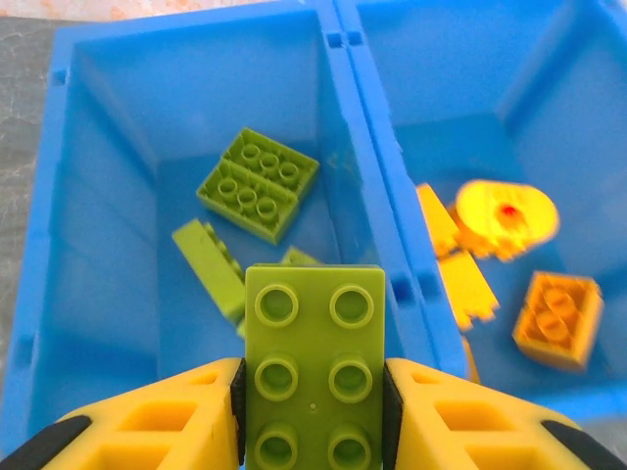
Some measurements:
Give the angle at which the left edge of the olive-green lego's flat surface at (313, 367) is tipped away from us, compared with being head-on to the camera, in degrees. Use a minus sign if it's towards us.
1
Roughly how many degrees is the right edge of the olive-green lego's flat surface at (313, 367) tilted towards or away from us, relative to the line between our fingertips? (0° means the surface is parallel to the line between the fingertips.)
0°.
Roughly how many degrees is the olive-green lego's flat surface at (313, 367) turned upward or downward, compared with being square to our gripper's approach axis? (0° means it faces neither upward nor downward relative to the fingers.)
25° up.
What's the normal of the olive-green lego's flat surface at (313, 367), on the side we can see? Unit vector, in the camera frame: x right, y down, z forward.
(-0.02, 0.01, -1.00)
